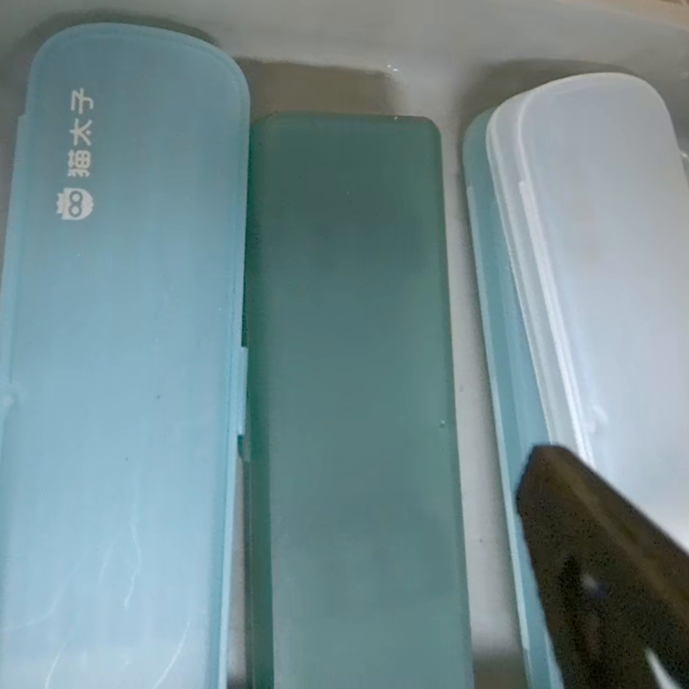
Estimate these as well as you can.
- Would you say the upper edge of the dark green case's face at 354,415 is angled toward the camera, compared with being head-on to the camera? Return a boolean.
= True
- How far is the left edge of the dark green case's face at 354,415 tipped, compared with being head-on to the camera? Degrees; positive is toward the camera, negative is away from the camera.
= 24
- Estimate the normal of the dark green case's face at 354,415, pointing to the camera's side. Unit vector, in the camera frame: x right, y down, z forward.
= (0.38, 0.14, -0.91)
